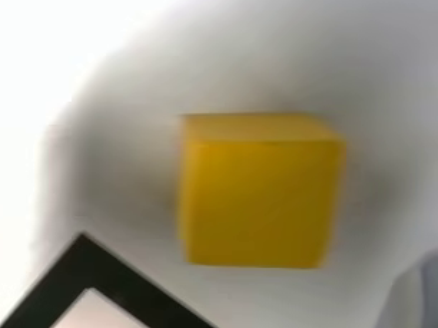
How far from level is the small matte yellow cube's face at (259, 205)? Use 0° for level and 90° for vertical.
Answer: 1°
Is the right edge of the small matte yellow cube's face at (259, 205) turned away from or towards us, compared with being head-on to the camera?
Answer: Away
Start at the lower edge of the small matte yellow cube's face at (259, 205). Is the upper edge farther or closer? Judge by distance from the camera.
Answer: Closer
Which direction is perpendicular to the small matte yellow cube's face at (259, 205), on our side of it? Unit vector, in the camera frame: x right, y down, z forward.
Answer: [0.16, 0.27, -0.95]
